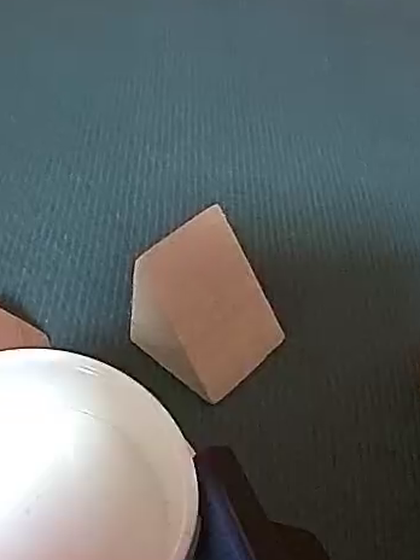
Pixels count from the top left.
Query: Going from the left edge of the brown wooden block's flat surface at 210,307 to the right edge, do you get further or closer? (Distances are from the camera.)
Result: further
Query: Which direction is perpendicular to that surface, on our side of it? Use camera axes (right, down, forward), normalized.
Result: [0.63, -0.09, -0.77]
